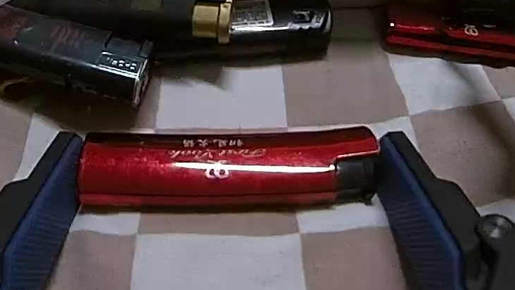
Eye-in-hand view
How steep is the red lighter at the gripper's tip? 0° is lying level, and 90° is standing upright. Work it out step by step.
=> Ends: right [379, 165]; left [78, 168]
Axis, left to right (right, down, forward): (0.99, -0.02, 0.11)
Up: (0.09, -0.56, -0.82)
Result: 0 degrees
